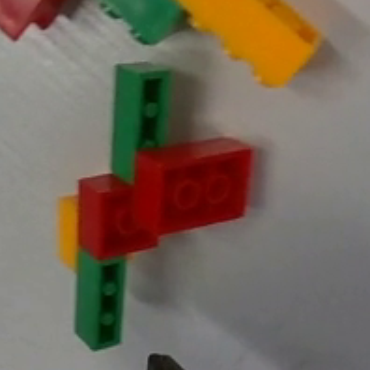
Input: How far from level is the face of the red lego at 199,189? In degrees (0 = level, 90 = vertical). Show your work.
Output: Normal (right, down, forward): x=0.53, y=0.31, z=-0.79
Up: x=-0.26, y=0.34, z=-0.91
Result: 47°
